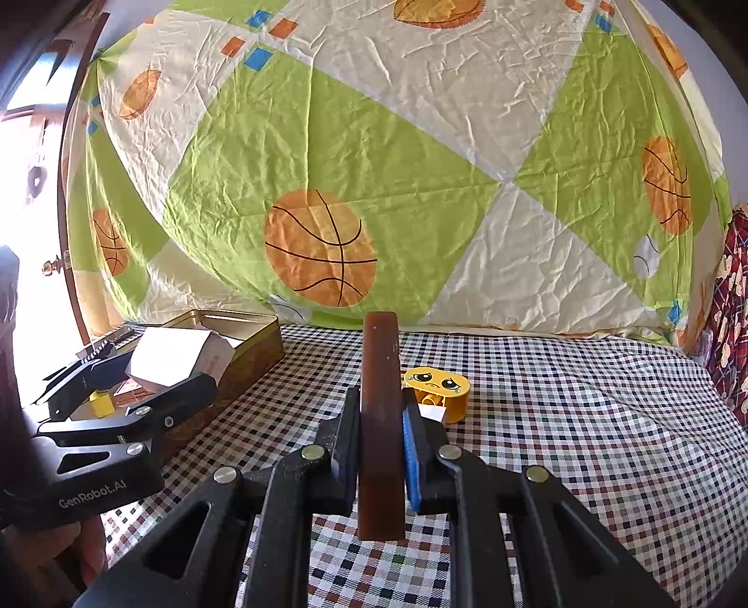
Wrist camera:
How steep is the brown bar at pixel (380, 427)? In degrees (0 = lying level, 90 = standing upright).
28°
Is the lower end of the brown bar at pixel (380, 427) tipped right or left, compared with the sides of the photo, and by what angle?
0°
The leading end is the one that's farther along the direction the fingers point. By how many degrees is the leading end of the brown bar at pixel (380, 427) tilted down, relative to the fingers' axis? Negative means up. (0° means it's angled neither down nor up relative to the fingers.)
-36
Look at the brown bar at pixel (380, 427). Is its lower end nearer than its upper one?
Yes
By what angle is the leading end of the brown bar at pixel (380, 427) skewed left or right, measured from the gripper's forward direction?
0°
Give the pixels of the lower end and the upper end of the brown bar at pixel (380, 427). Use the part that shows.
(380, 541) and (380, 312)
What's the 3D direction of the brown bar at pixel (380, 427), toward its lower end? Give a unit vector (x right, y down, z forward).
x=-0.01, y=0.74, z=-0.68
